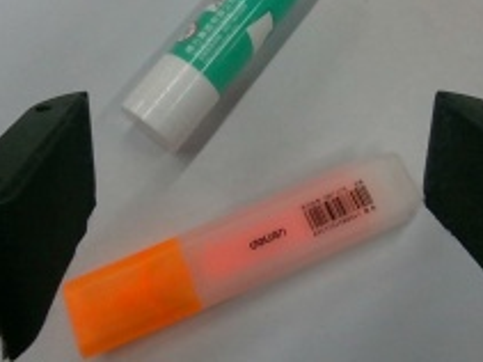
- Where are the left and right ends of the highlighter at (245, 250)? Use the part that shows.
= (72, 328) and (409, 176)
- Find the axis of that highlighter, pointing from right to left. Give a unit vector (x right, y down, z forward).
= x=-0.91, y=0.39, z=-0.11
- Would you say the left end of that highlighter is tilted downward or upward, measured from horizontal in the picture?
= Downward.
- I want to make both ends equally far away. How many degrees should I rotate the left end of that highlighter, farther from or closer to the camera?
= Turn it 4 deg farther from the camera.
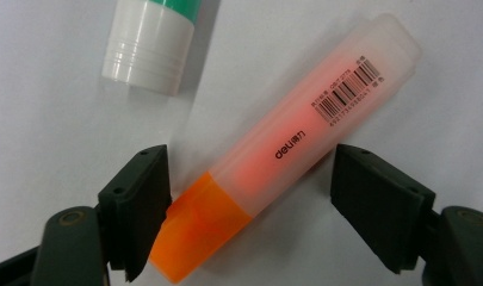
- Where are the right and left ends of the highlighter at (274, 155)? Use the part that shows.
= (410, 31) and (153, 264)
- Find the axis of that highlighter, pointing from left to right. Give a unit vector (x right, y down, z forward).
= x=0.73, y=-0.68, z=-0.08
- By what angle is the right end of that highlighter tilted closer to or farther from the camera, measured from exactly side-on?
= 2 deg closer to the camera.
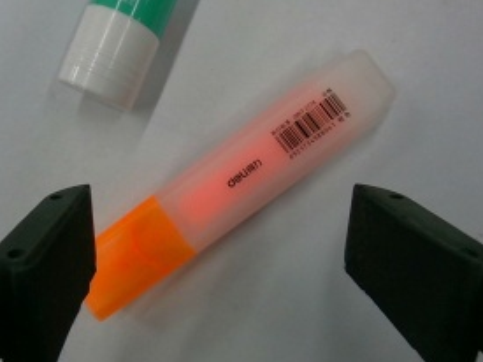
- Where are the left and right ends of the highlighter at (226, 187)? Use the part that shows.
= (79, 293) and (383, 73)
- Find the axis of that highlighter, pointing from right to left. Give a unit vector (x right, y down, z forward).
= x=-0.81, y=0.59, z=-0.05
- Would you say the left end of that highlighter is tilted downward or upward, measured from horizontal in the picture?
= Downward.
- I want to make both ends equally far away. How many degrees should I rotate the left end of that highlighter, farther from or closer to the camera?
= Turn it 1 deg farther from the camera.
